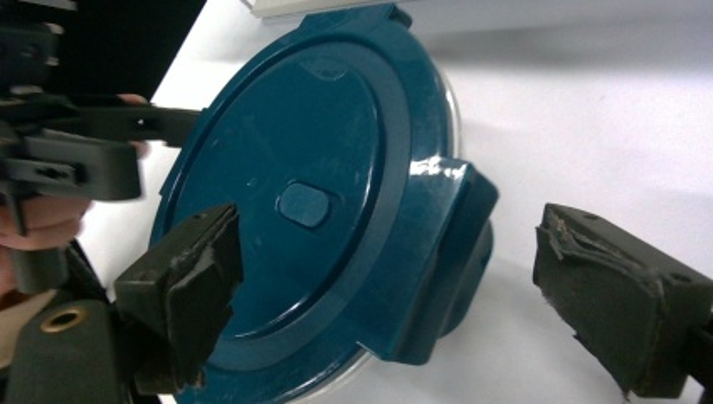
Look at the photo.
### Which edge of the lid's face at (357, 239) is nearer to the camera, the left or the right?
right

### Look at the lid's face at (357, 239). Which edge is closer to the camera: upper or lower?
lower

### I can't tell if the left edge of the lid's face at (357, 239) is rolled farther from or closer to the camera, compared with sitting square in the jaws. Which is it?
farther

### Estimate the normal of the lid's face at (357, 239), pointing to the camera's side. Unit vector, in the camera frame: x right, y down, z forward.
(-0.57, -0.31, -0.76)

